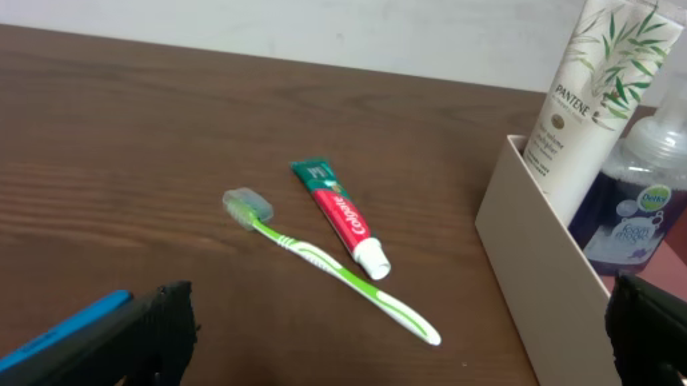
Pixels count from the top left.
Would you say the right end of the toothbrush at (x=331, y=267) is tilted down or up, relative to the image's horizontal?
Down
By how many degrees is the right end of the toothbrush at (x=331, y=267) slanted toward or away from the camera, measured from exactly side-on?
22 degrees toward the camera
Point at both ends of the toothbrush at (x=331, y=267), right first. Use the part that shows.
(x=442, y=339) and (x=222, y=196)
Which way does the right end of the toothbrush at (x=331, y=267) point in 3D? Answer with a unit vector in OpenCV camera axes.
[0.79, 0.45, -0.41]
